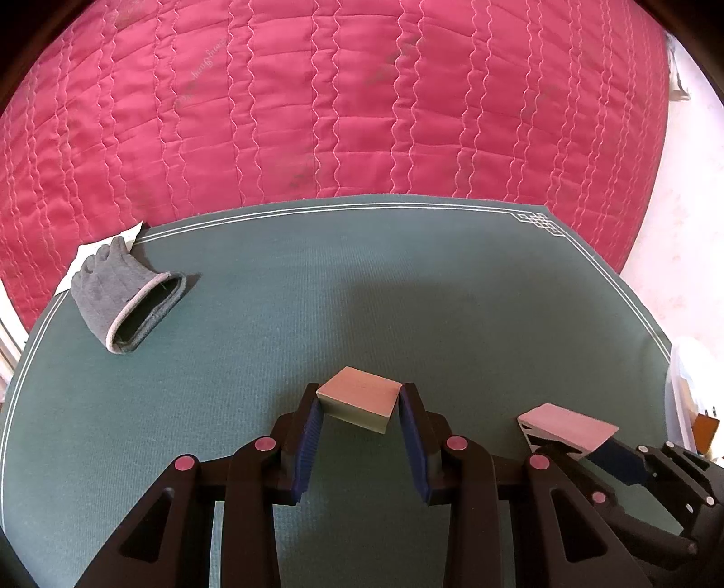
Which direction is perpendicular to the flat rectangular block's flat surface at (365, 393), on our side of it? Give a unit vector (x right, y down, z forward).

[0.13, -0.94, -0.30]

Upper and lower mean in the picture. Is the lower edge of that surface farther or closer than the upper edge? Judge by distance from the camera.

closer

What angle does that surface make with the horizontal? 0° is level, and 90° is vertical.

24 deg

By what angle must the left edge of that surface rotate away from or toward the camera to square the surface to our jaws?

turn it away from the camera by 7 deg

